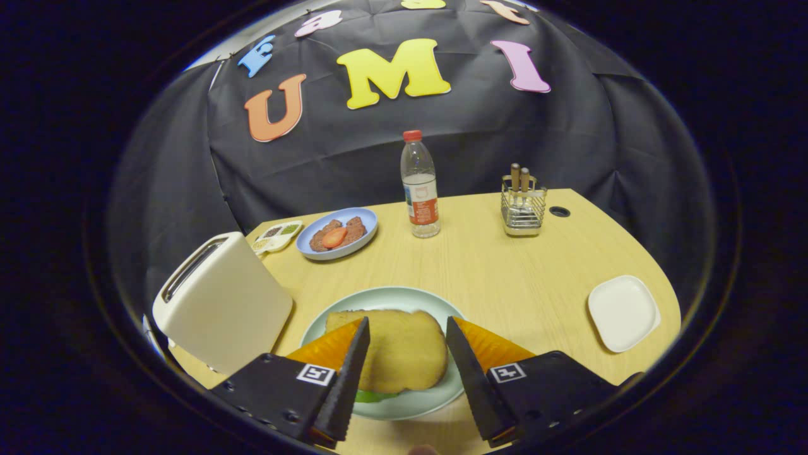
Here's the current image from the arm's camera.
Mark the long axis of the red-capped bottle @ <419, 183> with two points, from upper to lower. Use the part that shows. <410, 130> and <426, 237>
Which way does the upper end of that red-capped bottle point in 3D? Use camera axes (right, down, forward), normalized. [-0.15, -0.90, -0.41]
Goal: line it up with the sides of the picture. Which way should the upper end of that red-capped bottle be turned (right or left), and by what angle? Turn it 9° right.
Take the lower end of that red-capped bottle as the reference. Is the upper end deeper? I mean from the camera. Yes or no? No.
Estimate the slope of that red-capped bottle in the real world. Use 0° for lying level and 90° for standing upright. 82°.
